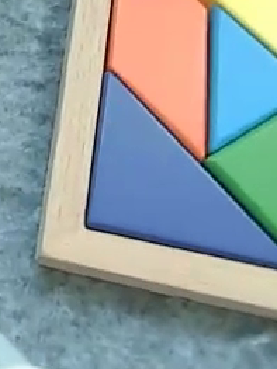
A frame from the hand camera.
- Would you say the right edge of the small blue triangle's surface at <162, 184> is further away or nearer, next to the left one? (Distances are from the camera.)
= Further away.
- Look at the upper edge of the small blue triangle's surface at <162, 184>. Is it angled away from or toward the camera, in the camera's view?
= Away from the camera.
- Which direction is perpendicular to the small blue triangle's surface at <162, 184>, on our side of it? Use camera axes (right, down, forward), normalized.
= (0.28, -0.36, -0.89)
